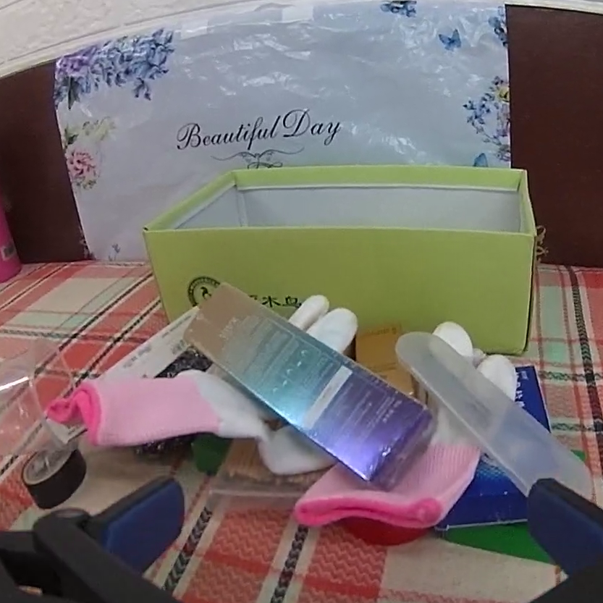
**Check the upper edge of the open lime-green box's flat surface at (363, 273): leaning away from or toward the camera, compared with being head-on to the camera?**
Toward the camera

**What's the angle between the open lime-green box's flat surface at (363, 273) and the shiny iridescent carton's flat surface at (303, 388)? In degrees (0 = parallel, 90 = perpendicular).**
61 deg

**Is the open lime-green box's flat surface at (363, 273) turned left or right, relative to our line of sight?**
Left

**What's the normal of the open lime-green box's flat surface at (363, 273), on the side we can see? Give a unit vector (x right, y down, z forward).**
[-0.33, 0.49, -0.81]

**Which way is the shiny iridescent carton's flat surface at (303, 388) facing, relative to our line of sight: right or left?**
Left

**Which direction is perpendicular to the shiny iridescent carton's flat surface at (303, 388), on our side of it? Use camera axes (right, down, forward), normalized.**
[-0.43, -0.53, -0.73]

